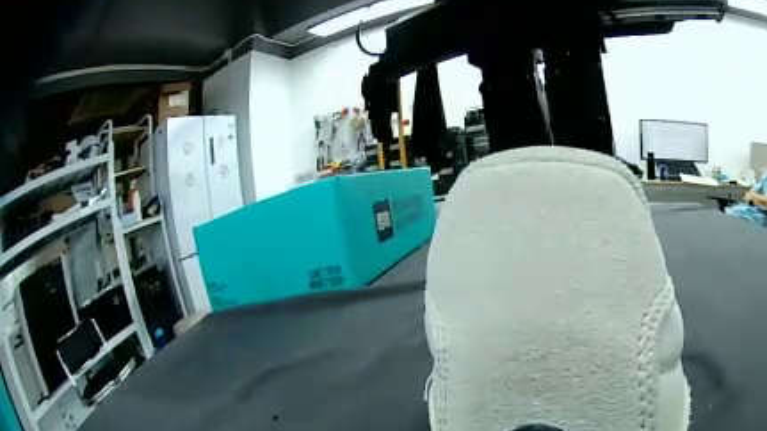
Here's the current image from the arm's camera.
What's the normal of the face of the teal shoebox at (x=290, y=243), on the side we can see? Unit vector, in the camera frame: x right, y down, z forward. [-0.40, 0.14, -0.90]
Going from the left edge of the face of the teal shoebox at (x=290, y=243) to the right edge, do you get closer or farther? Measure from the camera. closer
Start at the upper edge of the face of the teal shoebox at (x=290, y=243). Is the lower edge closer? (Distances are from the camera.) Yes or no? no
